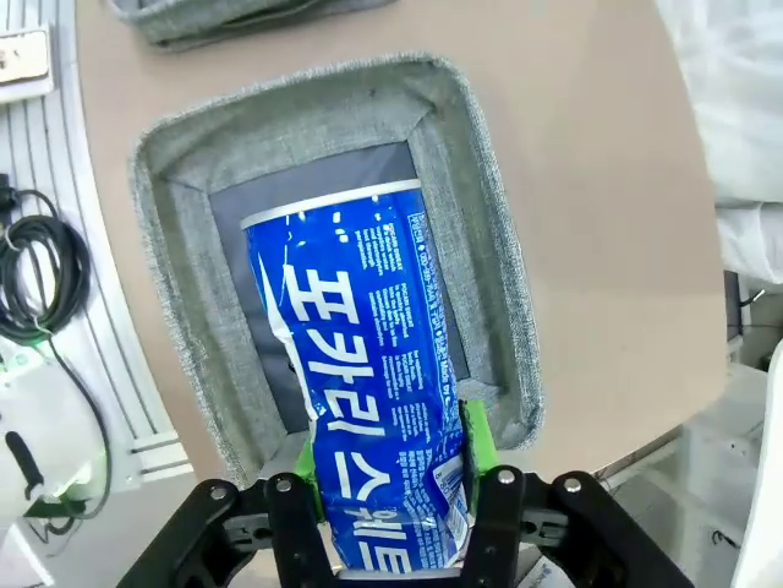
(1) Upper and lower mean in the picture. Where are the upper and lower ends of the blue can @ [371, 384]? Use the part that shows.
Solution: [334, 193] and [413, 574]
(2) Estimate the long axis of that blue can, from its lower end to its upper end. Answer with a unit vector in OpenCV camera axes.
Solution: (-0.17, -0.96, -0.23)
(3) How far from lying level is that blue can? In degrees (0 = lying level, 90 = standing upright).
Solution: 5°
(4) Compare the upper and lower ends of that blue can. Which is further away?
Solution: lower
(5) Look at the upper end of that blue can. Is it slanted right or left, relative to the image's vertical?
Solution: left
